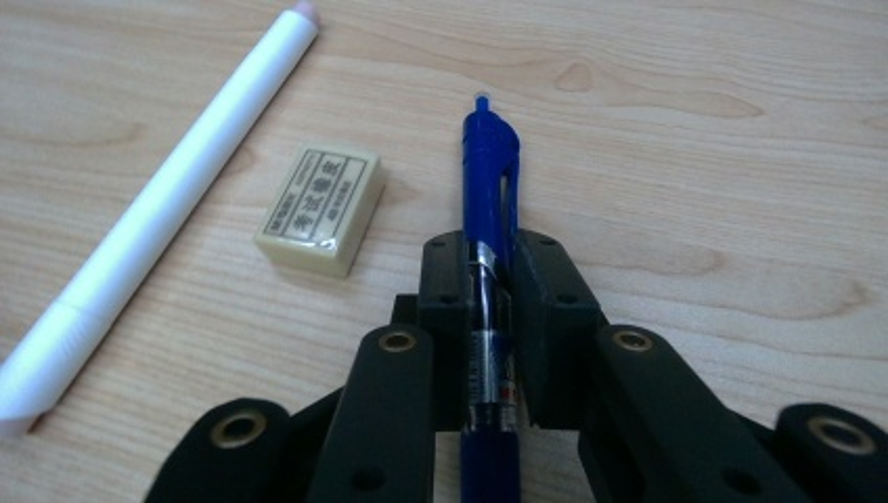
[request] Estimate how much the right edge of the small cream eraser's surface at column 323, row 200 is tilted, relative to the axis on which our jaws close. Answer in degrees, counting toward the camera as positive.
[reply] 2
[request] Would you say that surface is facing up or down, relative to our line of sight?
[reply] Up
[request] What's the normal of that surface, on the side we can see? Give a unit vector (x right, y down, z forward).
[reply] [-0.03, -0.47, -0.88]
